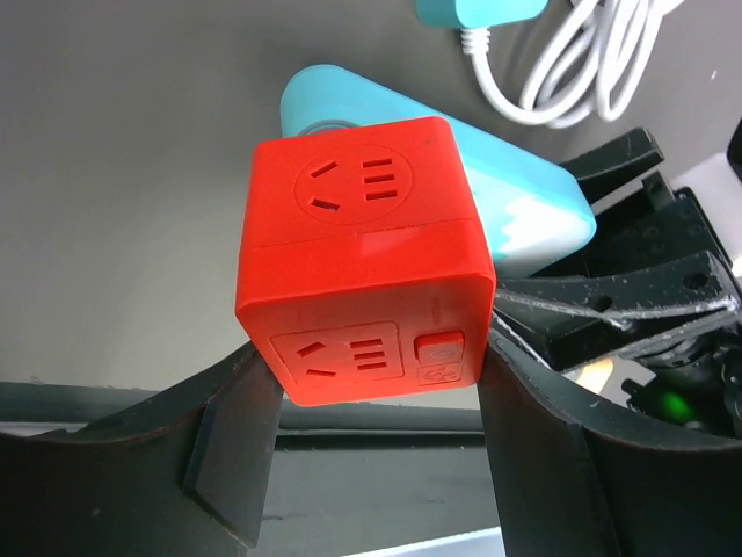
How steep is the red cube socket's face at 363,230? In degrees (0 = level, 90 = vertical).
68°

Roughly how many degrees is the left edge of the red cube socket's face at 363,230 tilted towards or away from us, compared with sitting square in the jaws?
Away from us by 3°

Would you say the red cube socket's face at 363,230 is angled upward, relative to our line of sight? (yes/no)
Yes

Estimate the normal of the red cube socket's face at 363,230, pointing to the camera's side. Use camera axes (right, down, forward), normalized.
[-0.08, -0.54, -0.84]

